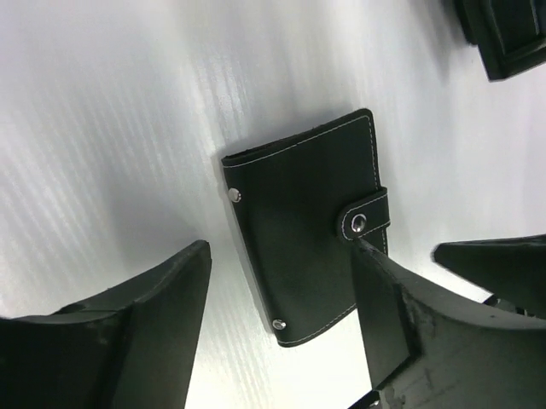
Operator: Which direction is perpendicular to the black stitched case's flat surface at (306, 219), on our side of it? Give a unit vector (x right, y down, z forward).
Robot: (0.44, 0.21, -0.87)
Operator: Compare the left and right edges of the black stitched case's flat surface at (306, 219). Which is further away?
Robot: Right
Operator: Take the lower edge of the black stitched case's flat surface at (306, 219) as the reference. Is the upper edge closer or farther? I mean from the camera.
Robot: Closer
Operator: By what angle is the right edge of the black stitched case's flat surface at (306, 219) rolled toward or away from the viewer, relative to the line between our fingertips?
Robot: Away by 28 degrees
